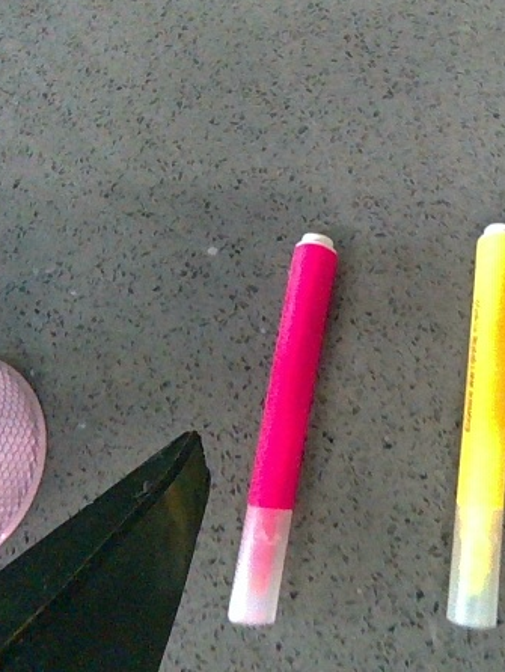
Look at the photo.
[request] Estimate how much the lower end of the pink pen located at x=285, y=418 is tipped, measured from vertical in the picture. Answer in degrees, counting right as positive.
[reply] -10
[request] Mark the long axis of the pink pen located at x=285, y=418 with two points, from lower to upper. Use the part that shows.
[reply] x=249, y=624 and x=318, y=234
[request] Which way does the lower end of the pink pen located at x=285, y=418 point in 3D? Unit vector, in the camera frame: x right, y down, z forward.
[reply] [-0.18, 0.97, -0.17]
